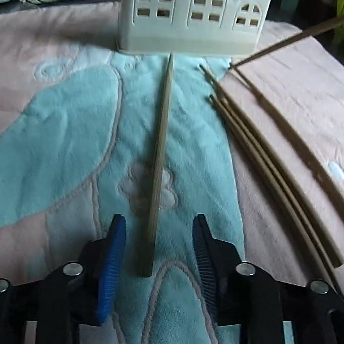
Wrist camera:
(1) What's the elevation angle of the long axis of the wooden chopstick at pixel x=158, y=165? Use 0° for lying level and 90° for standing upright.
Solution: 2°
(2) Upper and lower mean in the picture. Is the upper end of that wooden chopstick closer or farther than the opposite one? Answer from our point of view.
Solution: farther
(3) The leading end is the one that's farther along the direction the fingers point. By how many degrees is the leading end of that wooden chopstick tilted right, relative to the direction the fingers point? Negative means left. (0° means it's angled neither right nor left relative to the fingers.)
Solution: 6
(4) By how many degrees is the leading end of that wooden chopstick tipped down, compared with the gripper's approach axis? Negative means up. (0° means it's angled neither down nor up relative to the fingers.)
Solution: -34
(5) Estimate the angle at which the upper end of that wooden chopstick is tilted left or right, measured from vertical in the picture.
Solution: right by 6°
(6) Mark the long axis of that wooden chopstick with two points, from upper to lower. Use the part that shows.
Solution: x=170, y=53 and x=146, y=277
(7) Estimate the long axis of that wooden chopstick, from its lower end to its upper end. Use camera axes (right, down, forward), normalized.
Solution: [0.05, -0.80, 0.60]
